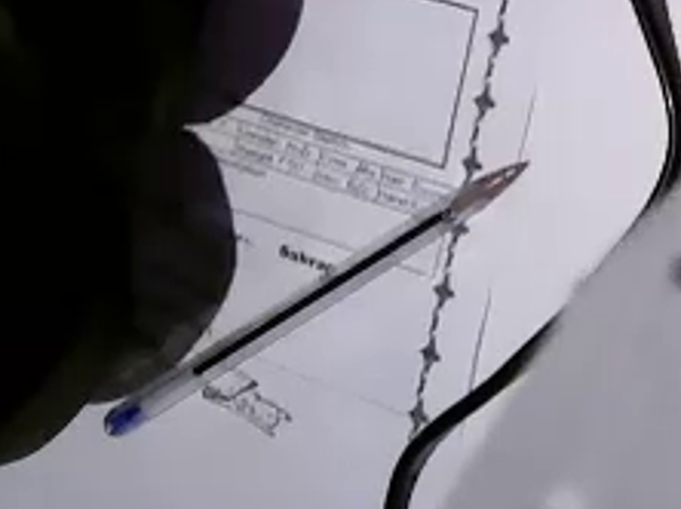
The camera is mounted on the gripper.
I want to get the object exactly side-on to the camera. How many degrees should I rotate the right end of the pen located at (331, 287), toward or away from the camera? turn it away from the camera by 47 degrees
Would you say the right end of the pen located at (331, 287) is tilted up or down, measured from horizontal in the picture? up
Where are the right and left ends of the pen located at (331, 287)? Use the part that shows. (524, 165) and (106, 429)
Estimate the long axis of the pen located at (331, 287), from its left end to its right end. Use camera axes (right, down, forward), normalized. x=0.59, y=-0.38, z=-0.71
